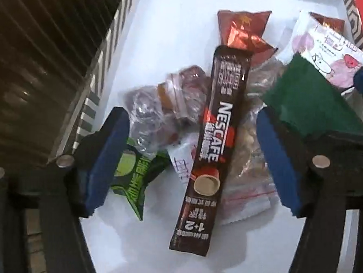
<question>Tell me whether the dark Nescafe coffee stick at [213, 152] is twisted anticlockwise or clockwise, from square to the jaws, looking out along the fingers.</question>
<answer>Clockwise.</answer>
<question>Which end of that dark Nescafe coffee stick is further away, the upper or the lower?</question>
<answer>The lower end.</answer>
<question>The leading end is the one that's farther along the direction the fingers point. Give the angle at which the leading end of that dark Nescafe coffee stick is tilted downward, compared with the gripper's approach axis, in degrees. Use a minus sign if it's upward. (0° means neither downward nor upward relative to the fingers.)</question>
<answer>-59</answer>
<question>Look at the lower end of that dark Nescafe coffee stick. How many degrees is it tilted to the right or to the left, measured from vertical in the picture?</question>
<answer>14° to the left.</answer>
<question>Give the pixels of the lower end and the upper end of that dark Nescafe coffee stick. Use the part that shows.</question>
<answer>[185, 252] and [235, 48]</answer>
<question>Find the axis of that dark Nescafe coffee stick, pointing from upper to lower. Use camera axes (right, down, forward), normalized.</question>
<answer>[-0.23, 0.97, 0.10]</answer>
